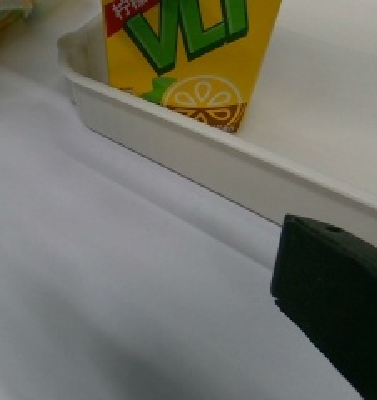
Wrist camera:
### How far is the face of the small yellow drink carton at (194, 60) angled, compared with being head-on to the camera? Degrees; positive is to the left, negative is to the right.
-3

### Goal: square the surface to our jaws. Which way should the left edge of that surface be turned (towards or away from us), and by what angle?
Turn it 10 deg towards us.

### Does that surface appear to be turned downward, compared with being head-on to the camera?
Yes.

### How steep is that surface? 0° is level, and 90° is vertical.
85 deg.

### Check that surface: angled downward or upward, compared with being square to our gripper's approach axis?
Down.

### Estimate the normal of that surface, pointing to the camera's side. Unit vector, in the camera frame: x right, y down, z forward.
[0.00, 0.79, -0.62]

